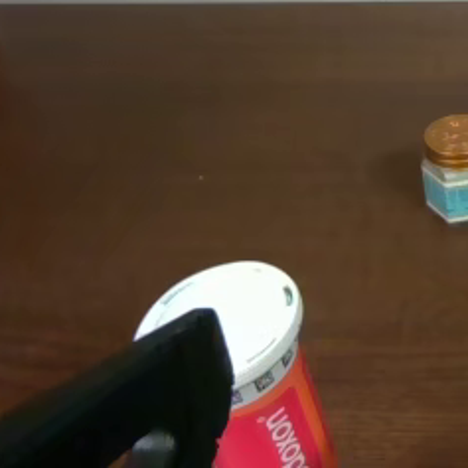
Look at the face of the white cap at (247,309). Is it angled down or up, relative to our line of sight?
Up.
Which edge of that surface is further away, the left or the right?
Left.
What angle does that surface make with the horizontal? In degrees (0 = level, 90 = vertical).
3°.
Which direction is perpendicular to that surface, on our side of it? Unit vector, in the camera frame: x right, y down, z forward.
(-0.22, -0.73, -0.65)
